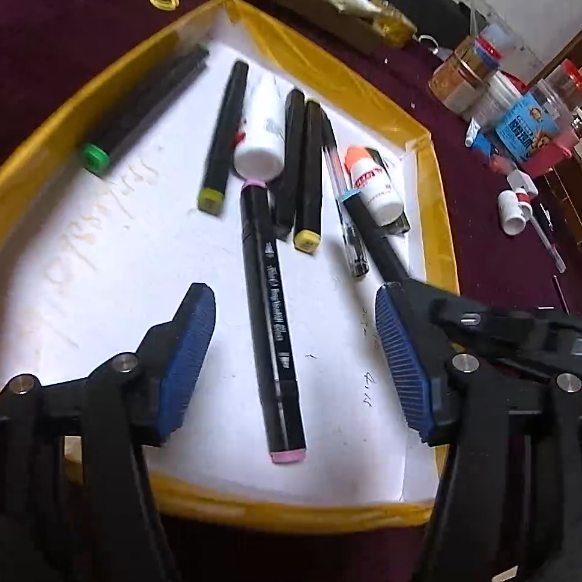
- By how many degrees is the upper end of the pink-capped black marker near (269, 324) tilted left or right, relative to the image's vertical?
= 7° left.
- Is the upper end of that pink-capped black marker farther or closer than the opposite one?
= Farther.
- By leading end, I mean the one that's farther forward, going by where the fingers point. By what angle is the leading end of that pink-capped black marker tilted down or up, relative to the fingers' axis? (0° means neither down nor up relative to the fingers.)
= 39° up.
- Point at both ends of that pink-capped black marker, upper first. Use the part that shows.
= (254, 182) and (288, 462)
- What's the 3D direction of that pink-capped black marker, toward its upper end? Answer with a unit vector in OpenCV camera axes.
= x=-0.13, y=-0.92, z=0.36
